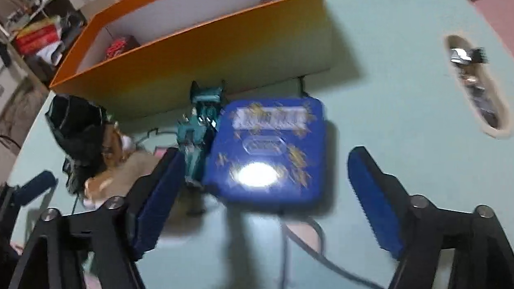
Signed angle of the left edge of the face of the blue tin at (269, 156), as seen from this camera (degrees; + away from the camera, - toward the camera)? 16
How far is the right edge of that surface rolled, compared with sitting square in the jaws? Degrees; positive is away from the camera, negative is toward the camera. -15
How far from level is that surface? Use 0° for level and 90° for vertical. 1°
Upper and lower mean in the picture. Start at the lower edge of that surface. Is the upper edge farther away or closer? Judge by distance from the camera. Farther away
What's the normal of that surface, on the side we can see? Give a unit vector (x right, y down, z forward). [-0.29, -0.45, -0.84]
